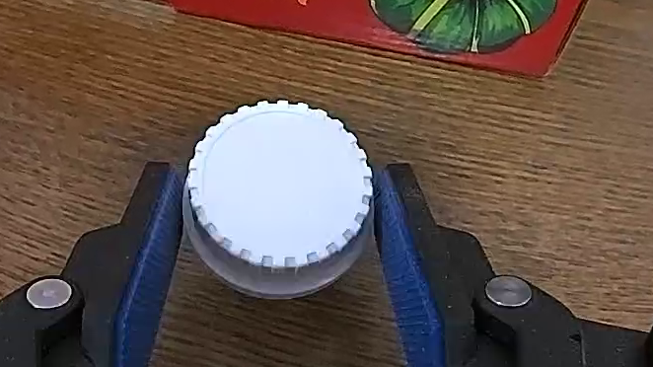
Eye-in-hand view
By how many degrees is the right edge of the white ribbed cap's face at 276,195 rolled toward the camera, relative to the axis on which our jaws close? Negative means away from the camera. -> -3
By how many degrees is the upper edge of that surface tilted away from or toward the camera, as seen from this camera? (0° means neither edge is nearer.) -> away from the camera by 24°
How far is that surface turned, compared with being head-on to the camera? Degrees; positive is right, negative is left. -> 3
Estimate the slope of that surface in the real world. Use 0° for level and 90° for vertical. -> 6°
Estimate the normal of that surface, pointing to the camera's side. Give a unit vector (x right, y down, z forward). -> x=0.12, y=-0.43, z=-0.89
